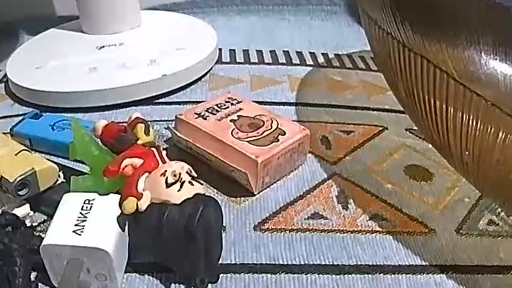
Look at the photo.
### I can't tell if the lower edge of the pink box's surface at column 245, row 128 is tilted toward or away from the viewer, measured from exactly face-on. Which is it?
toward

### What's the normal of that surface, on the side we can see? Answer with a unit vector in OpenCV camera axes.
[0.06, -0.83, -0.56]

